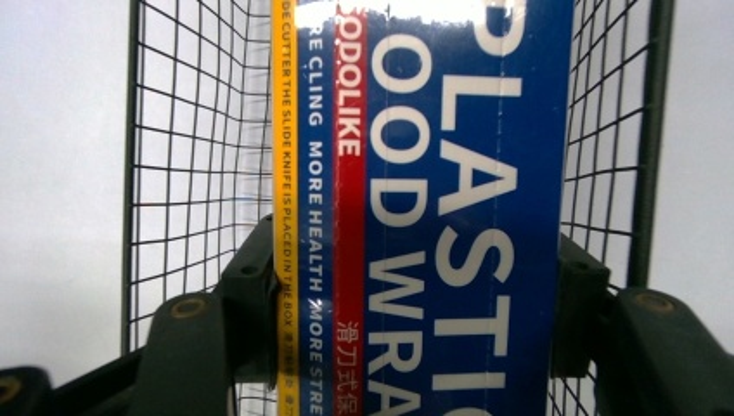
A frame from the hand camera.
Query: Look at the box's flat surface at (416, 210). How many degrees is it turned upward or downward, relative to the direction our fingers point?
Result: 9 degrees up
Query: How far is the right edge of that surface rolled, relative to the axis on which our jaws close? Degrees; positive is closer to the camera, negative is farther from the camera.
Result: 2
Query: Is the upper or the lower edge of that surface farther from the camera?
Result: lower
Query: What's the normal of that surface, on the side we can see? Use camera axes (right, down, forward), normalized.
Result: x=-0.03, y=0.16, z=-0.99
